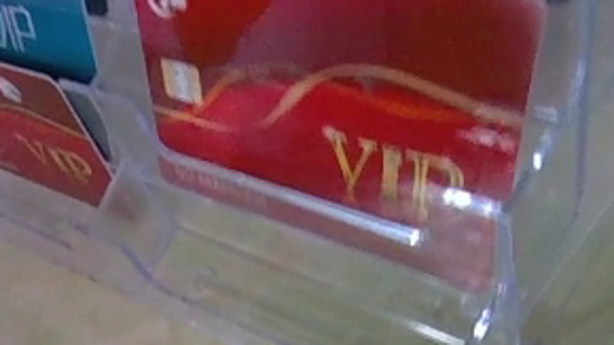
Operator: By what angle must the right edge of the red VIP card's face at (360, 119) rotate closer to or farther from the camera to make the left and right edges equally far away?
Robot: turn it farther from the camera by 33 degrees
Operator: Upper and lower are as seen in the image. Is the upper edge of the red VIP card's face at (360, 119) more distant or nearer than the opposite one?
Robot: nearer
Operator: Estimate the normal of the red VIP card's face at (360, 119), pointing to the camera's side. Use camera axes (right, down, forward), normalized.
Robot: [-0.52, 0.49, -0.70]
